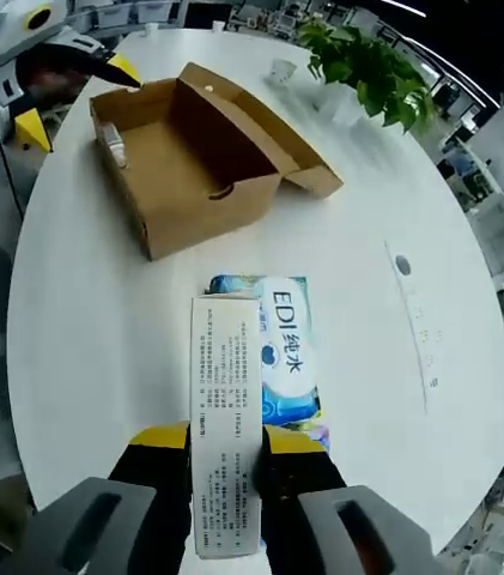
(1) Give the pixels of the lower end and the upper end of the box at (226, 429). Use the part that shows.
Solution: (227, 558) and (224, 296)
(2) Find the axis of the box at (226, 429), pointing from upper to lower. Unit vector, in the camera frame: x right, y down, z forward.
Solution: (0.04, 0.93, -0.35)
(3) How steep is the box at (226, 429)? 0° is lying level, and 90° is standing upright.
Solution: 1 degree
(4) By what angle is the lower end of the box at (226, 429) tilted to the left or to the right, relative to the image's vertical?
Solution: 1 degree right
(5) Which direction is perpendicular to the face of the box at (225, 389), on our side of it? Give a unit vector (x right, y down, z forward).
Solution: (0.18, -0.38, -0.91)
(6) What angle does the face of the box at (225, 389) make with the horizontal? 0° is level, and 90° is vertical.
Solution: 6 degrees
